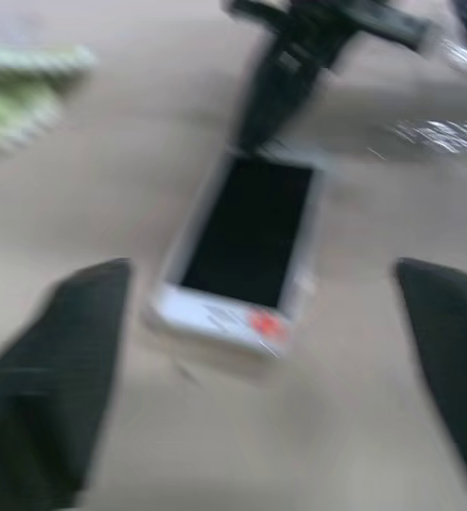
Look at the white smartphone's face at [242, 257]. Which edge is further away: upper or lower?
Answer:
Upper.
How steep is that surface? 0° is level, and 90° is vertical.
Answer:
2 degrees.
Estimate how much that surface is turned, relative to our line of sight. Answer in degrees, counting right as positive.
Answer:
0
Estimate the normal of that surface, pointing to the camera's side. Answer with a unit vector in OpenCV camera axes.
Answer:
[-0.02, -0.63, -0.78]
